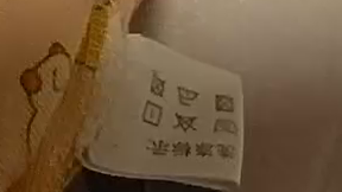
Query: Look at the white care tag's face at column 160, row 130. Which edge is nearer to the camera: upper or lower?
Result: Lower.
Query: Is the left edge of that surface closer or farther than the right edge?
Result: Closer.
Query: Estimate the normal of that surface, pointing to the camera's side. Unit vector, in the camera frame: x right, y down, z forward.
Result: x=0.57, y=-0.41, z=-0.71
